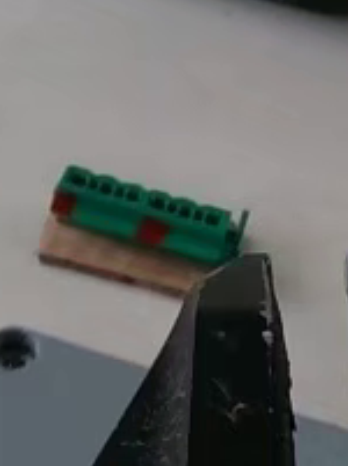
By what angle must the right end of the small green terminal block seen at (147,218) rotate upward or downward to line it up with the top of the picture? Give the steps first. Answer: Ends: right (240,245); left (54,191)
Result: turn it 16° upward
